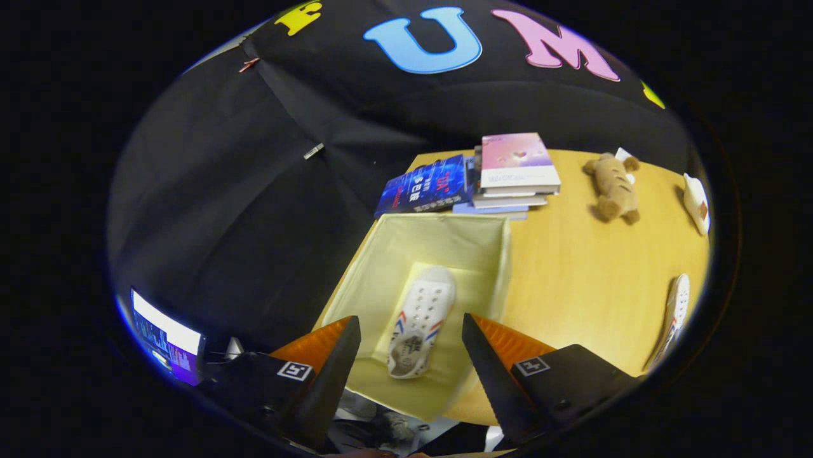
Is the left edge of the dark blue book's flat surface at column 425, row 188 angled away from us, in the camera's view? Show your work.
Normal (right, down, forward): [-0.57, -0.55, -0.61]
Result: yes

